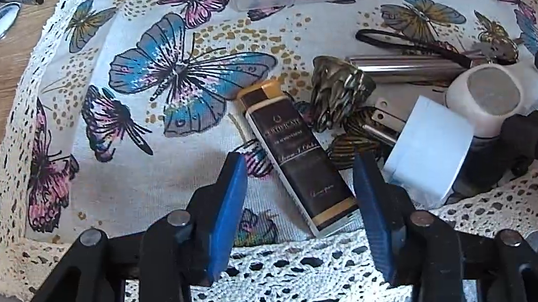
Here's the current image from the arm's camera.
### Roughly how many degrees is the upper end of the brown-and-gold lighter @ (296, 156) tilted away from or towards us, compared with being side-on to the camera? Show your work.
Ends: upper (252, 83); lower (342, 227)
Axis, lower to upper (right, down, forward): x=-0.45, y=-0.80, z=0.40
Result: 22° away.

